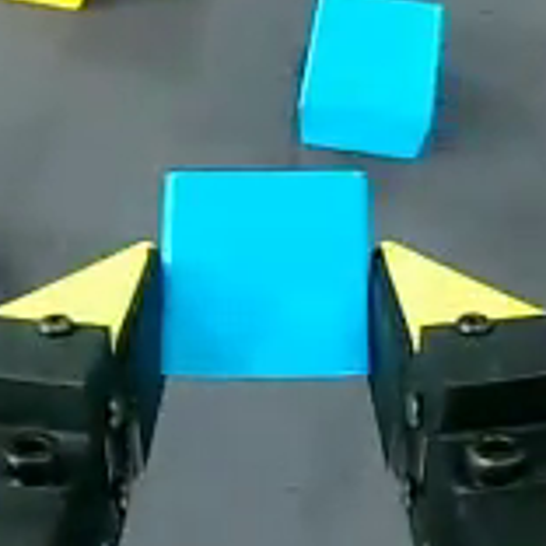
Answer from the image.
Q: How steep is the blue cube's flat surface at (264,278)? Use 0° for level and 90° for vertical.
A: 5°.
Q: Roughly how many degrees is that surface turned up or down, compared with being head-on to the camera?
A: 3° up.
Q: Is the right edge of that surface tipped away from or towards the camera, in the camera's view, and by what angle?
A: 2° towards the camera.
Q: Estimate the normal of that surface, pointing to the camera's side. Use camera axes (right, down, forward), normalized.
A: (-0.02, -0.05, -1.00)
